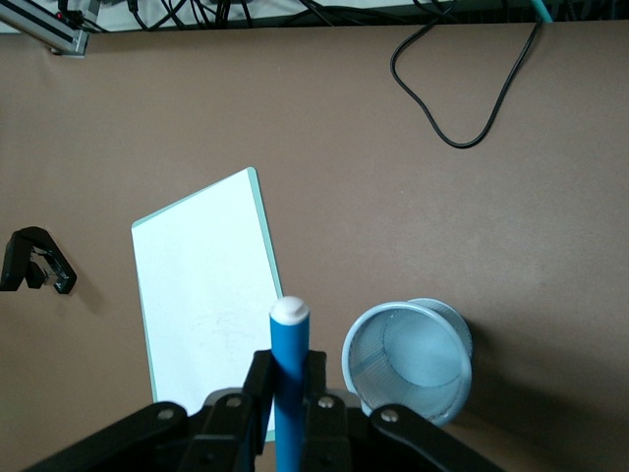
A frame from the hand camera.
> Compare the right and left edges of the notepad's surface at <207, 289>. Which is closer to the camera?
Right
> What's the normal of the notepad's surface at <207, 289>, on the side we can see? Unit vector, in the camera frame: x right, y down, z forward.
[-0.45, -0.12, -0.89]
